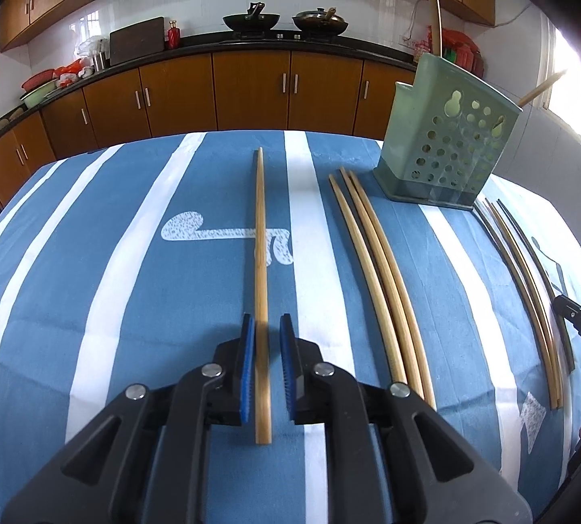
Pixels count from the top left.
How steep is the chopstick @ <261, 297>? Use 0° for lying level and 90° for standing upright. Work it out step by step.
Ends: upper <260, 147>; lower <263, 445>
Axis, lower to upper (right, down, forward): (-0.08, -0.78, 0.62)
Up: (0.09, -0.62, -0.78)
Result: 0°

